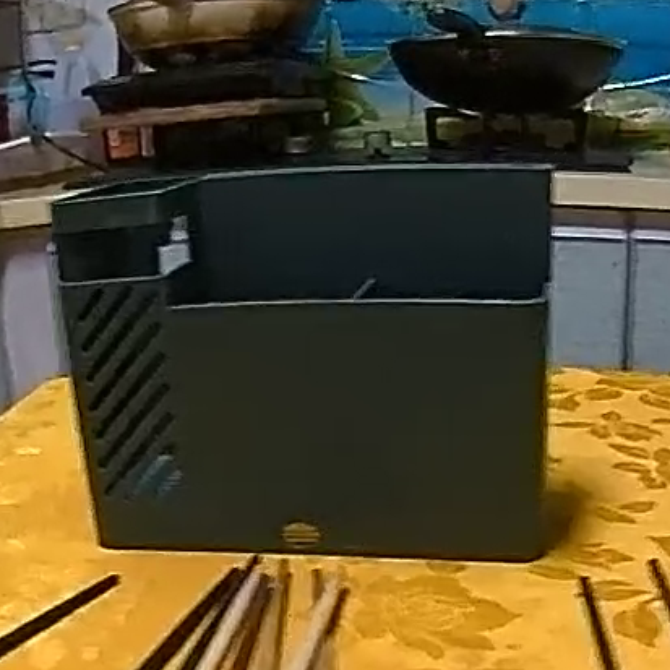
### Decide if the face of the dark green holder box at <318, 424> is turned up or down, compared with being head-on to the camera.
Down

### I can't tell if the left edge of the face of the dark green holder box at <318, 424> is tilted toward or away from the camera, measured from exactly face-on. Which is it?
Away from the camera

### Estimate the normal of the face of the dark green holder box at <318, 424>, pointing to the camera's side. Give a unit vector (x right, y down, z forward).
x=-0.23, y=0.26, z=-0.94

